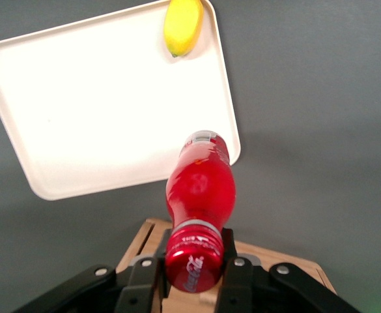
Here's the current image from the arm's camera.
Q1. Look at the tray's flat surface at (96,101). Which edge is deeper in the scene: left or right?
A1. The left edge.

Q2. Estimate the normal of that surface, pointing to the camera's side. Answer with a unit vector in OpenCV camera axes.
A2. [-0.11, 0.24, -0.97]

